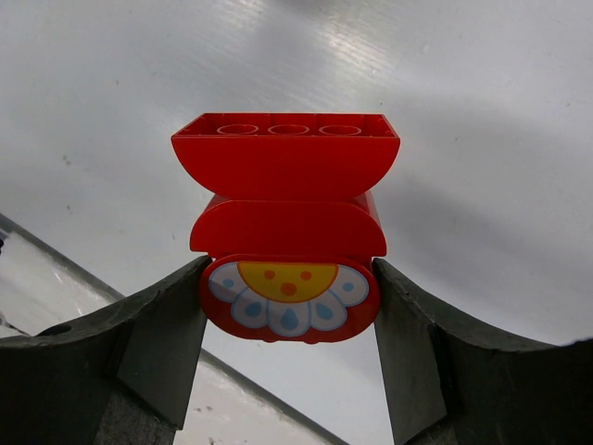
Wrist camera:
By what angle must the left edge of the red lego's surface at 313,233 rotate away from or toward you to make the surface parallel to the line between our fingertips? turn it 1° toward me
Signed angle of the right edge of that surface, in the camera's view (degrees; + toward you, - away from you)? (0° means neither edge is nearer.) 1
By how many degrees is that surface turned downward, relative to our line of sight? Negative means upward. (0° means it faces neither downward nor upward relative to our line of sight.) 28
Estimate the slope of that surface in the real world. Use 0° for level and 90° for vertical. 19°
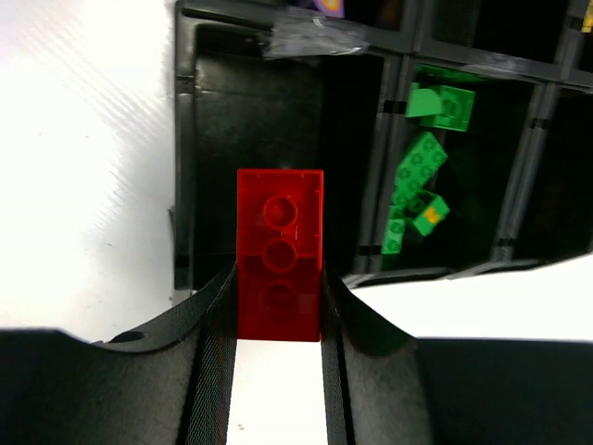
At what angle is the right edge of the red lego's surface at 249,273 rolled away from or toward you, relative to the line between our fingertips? 4° toward
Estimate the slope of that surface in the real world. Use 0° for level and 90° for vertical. 31°
